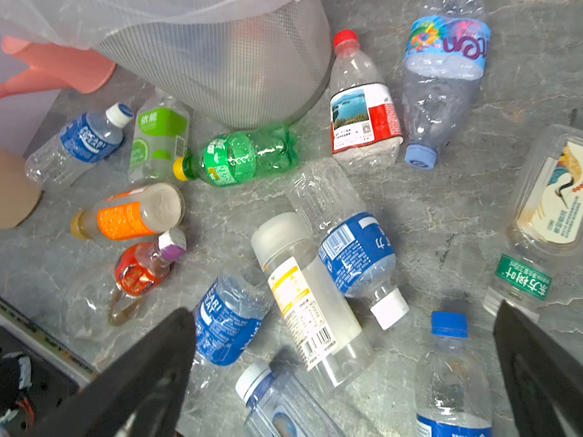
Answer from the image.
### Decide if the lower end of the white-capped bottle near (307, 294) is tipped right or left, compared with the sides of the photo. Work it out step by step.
Ends: lower (349, 382); upper (271, 218)
Result: right

